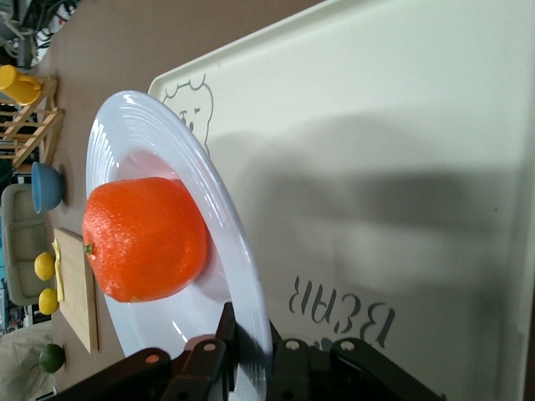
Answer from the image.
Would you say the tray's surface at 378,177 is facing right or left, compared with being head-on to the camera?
left

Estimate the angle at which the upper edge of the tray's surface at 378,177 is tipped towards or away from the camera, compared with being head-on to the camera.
0°

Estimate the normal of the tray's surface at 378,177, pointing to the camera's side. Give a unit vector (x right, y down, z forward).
x=-0.74, y=0.05, z=-0.67

